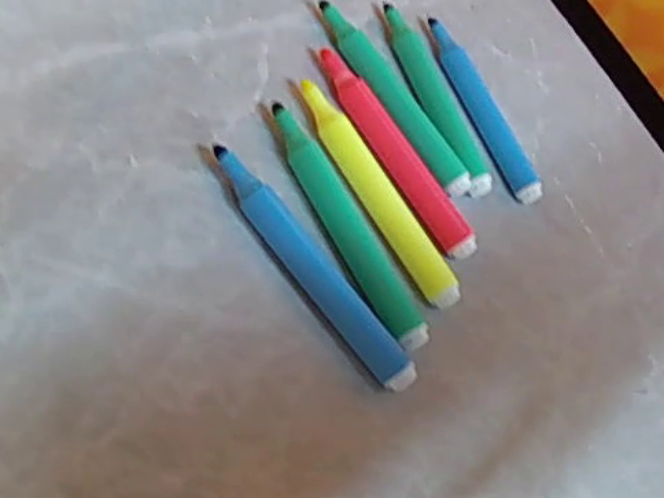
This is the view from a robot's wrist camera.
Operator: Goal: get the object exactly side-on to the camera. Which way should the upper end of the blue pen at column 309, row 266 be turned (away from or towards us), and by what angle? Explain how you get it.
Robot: Ends: upper column 214, row 145; lower column 407, row 385
Axis, lower to upper (right, down, forward): (-0.63, -0.78, 0.04)
Result: turn it towards us by 3°
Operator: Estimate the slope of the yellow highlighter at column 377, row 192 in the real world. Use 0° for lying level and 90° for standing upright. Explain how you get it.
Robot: Ends: upper column 304, row 80; lower column 451, row 305
Axis, lower to upper (right, down, forward): (-0.54, -0.83, 0.17)
Up: (0.55, -0.48, -0.68)
Result: 1°
